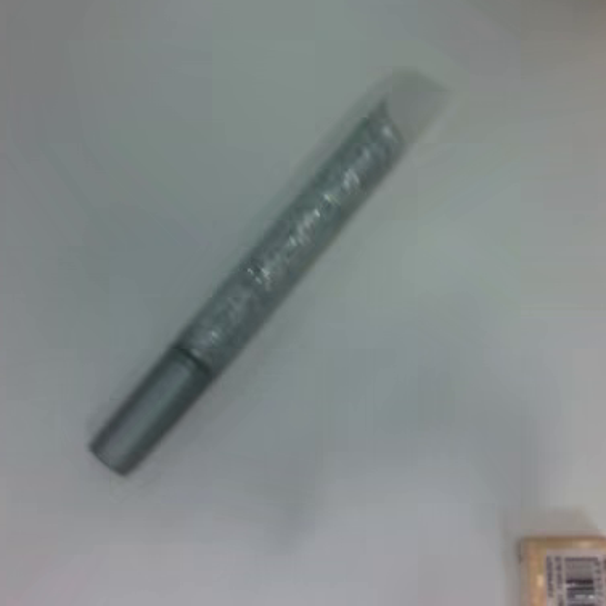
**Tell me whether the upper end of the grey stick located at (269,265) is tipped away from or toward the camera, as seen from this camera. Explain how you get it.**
Ends: upper (422,70); lower (109,469)
Axis, lower to upper (right, down, forward): [0.59, -0.78, 0.19]
Result: Away from the camera.

